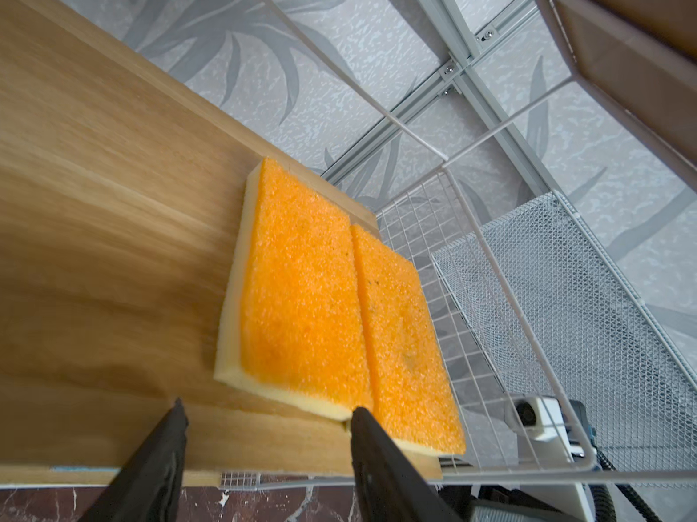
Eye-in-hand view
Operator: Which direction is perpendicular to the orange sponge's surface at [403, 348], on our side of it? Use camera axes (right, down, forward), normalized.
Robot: x=0.75, y=-0.45, z=-0.49
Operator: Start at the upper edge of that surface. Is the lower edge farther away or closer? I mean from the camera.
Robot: closer
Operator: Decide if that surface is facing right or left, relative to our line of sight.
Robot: right
